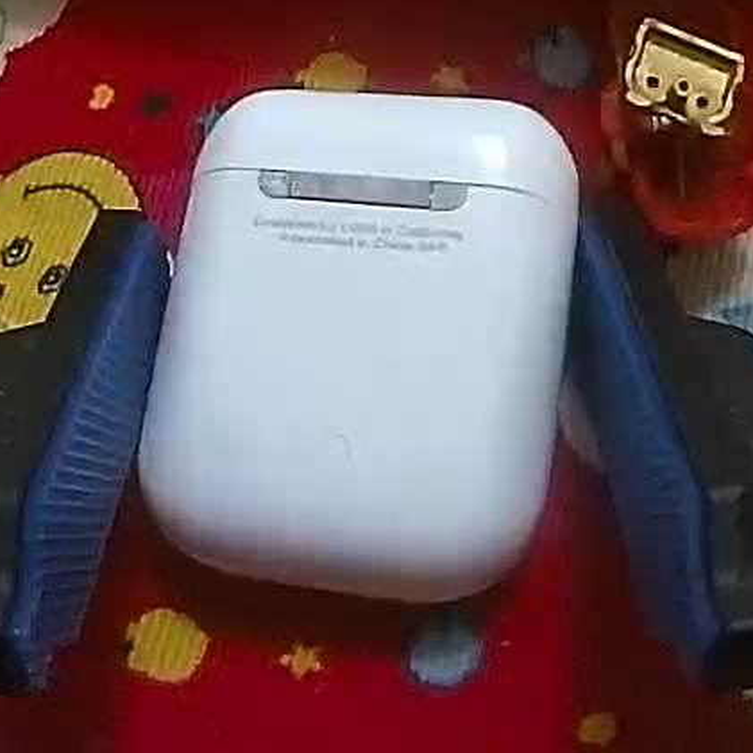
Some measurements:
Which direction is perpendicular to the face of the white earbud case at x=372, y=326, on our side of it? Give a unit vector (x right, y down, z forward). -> [-0.12, -0.17, -0.98]
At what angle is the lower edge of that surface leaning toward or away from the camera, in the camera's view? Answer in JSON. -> {"direction": "toward", "degrees": 13}
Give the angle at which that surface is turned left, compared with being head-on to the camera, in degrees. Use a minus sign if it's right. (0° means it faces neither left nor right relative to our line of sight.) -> 7
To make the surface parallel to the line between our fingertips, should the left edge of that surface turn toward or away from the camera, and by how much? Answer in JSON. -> {"turn": "toward", "degrees": 7}
